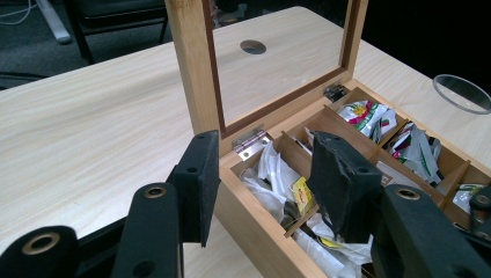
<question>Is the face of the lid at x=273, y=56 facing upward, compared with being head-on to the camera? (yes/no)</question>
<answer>no</answer>
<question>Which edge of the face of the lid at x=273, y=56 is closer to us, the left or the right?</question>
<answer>the left edge</answer>
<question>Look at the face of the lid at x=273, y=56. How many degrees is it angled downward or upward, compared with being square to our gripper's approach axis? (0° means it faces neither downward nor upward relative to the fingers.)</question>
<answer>13° downward</answer>
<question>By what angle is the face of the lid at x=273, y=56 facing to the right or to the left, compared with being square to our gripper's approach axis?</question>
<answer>42° to the right</answer>
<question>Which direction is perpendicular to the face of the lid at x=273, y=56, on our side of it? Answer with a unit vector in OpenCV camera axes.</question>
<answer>x=0.65, y=0.38, z=-0.65</answer>
